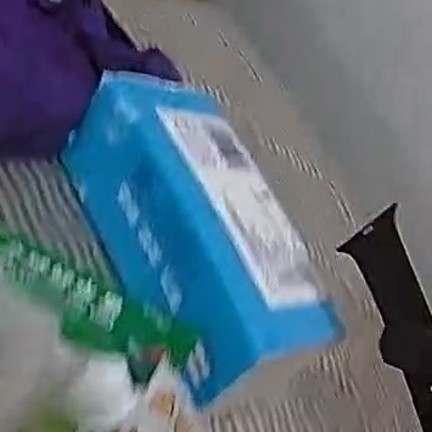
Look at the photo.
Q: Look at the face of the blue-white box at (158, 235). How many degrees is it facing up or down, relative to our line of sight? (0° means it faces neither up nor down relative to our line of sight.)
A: 4 degrees down
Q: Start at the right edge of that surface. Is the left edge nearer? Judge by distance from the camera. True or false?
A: false
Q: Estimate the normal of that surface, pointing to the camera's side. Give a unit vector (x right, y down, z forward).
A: x=-0.62, y=0.04, z=-0.78
